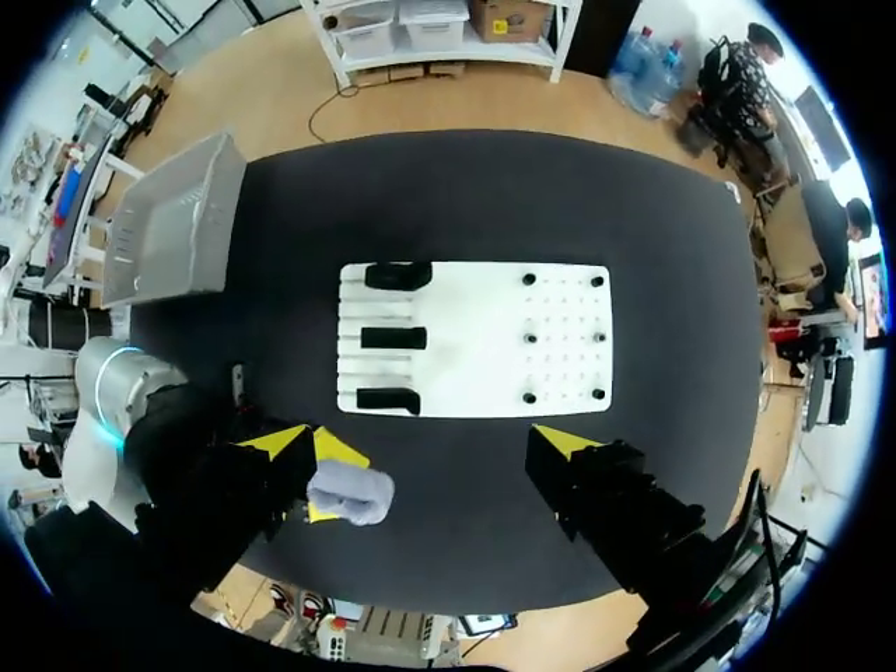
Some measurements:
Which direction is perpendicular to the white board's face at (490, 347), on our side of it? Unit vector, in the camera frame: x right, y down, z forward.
(-0.03, -0.03, -1.00)
